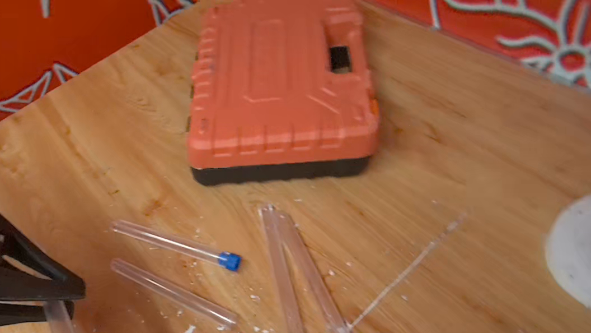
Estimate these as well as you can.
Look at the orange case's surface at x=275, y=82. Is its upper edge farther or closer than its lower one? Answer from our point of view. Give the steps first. Normal (right, down, forward): [0.08, -0.74, -0.67]
Result: Farther.
